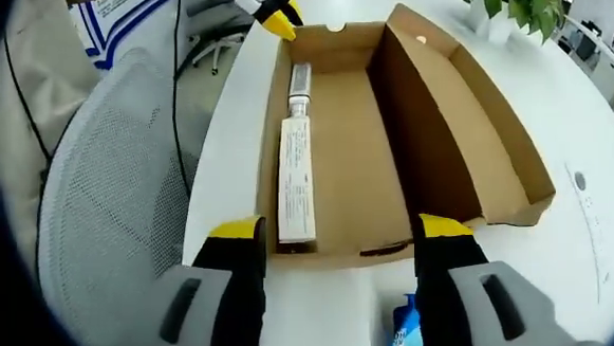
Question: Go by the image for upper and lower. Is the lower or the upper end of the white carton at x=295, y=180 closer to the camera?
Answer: The lower end.

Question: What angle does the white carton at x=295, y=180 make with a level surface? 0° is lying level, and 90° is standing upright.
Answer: 1°.

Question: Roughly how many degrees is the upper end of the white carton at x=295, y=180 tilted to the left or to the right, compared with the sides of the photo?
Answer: 0°.

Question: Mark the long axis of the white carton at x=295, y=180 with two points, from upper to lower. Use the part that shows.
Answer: x=296, y=116 and x=296, y=243

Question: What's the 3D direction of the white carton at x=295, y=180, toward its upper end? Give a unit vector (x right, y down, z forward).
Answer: [-0.02, -0.89, 0.47]

